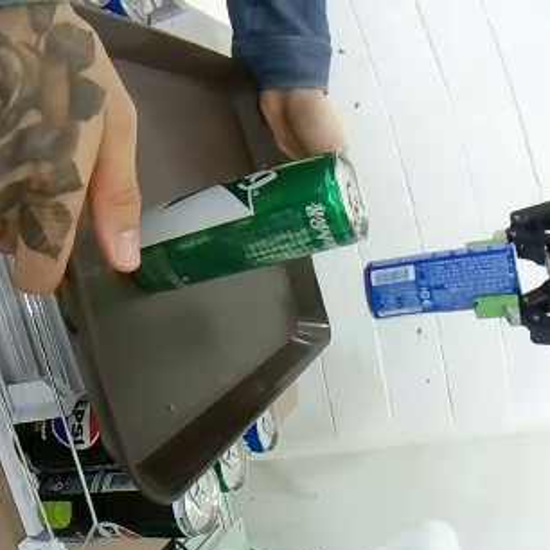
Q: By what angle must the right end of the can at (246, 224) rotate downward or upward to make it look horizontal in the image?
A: Turn it 16° downward
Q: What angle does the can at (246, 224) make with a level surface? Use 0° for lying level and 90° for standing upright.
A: 85°
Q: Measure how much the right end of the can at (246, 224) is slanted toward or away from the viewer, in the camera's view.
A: 18° toward the viewer
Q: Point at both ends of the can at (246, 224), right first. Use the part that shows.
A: (361, 192) and (133, 259)
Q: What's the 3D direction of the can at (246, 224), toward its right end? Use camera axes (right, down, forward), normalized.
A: x=0.93, y=-0.25, z=-0.28
